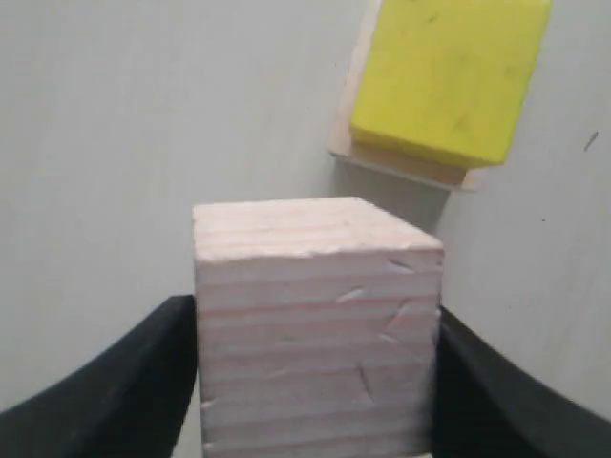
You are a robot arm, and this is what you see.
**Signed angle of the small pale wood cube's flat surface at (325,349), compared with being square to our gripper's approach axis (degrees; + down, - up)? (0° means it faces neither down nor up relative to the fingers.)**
-9

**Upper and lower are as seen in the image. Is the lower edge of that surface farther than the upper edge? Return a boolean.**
true

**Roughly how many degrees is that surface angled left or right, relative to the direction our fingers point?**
right by 13 deg

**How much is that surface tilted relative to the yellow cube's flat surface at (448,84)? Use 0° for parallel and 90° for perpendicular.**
22 deg

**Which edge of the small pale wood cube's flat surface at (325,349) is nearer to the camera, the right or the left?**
left

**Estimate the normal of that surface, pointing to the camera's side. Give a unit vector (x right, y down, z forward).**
x=0.22, y=0.23, z=-0.95

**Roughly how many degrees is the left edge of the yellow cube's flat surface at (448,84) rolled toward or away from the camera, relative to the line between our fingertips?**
away by 7 deg

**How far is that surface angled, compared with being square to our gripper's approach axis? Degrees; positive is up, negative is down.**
18

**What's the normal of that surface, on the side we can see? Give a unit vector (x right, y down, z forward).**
x=-0.12, y=0.10, z=-0.99

